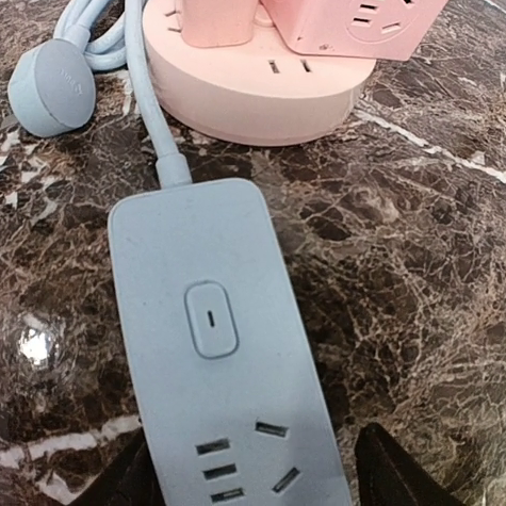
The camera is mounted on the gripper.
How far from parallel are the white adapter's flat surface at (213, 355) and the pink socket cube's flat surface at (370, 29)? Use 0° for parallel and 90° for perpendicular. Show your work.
Normal (right, down, forward): x=0.14, y=-0.33, z=-0.93
Other normal: x=0.28, y=0.89, z=-0.35
Result: 86°
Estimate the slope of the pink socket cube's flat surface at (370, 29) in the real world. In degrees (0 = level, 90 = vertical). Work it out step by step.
Normal (right, down, forward): x=0.28, y=0.89, z=-0.35
Up: x=0.16, y=-0.35, z=-0.92
Result: 87°
